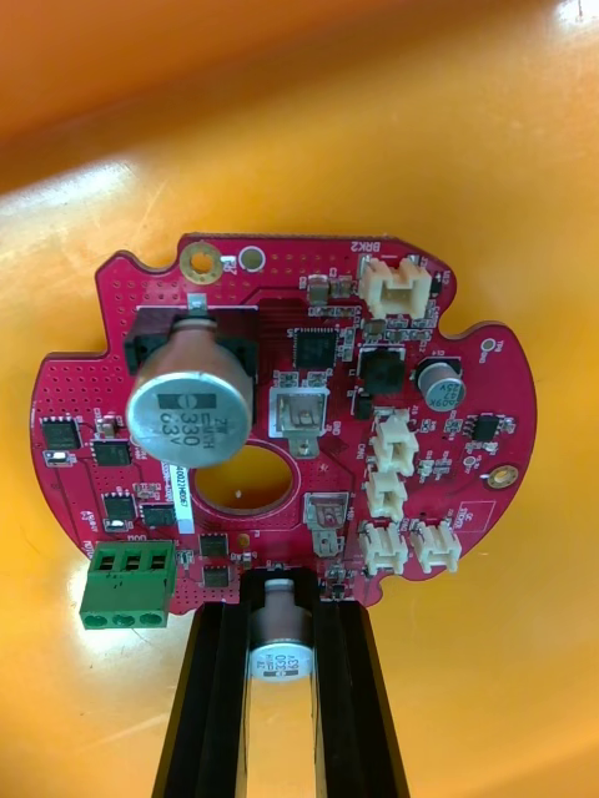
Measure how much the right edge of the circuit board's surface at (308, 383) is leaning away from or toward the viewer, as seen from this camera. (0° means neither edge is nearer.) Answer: Away from the viewer by 8 deg.
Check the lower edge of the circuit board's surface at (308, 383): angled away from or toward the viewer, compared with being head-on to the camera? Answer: Away from the viewer.
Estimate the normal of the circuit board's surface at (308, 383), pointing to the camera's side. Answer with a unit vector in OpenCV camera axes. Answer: (0.11, 0.50, -0.86)
